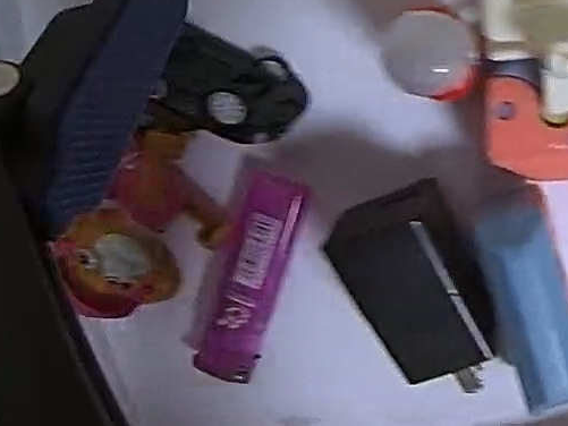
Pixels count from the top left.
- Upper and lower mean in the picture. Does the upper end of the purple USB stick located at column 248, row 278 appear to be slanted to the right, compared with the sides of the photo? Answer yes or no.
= yes
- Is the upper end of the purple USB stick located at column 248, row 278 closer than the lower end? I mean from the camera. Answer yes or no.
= yes
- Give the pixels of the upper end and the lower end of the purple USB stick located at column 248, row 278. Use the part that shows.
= column 282, row 177 and column 214, row 376
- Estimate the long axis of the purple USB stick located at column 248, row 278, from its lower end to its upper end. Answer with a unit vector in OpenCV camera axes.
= x=0.30, y=-0.90, z=-0.32
